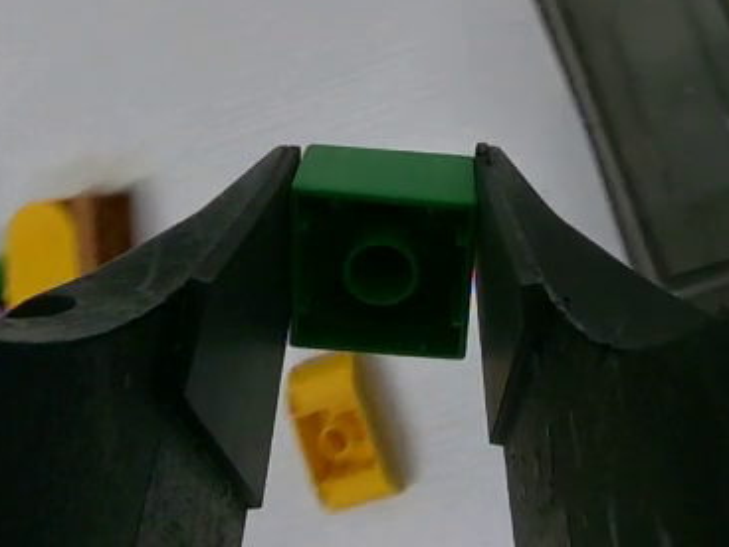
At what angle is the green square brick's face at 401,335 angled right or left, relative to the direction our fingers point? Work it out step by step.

Normal (right, down, forward): (-0.11, 0.55, -0.83)
Fingers: (0.04, -0.90, 0.42)
Result: 3° left.

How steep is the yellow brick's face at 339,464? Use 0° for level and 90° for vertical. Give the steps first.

Normal (right, down, forward): (-0.34, 0.18, -0.92)
Up: (-0.30, 0.15, -0.94)
Result: 3°.

